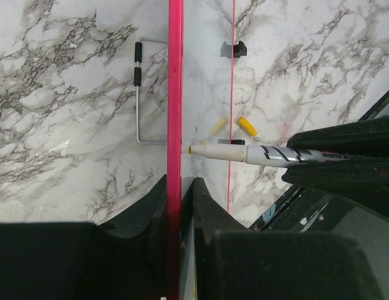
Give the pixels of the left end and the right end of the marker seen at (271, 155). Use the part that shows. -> (189, 150) and (372, 160)
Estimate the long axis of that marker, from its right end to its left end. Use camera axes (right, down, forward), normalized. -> [-0.93, -0.05, 0.35]
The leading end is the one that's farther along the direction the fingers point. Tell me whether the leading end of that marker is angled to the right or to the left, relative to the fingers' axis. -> left
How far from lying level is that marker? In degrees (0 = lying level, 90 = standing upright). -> 42 degrees
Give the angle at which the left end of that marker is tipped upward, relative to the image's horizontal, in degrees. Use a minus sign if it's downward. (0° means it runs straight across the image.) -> 3
